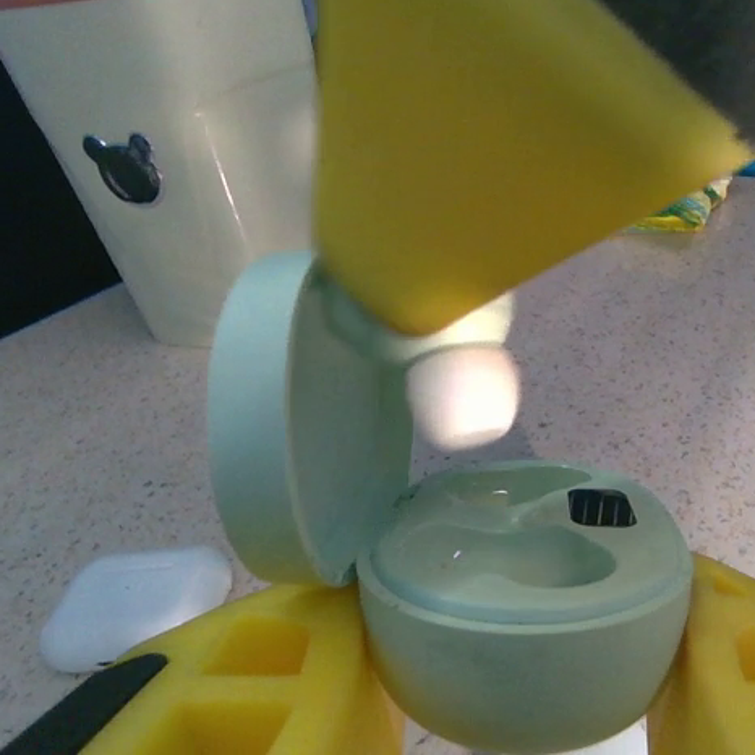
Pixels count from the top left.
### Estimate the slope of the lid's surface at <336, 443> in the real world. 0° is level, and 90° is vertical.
88 degrees

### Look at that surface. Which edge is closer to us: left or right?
left

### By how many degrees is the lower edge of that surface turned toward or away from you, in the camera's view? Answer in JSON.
{"direction": "toward", "degrees": 5}

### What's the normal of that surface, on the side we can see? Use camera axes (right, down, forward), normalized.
[0.96, -0.05, -0.27]

